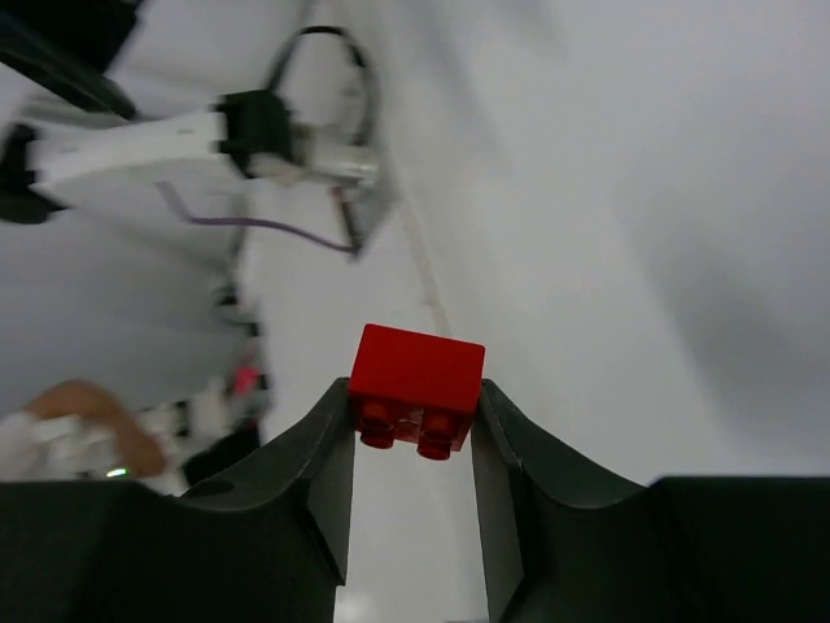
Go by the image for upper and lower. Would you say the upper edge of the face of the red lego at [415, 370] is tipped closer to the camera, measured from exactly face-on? no
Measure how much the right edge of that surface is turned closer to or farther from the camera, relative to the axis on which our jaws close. 3 degrees farther from the camera
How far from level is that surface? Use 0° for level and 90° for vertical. 63 degrees
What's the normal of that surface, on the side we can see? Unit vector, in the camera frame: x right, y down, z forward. x=0.04, y=-0.47, z=-0.88
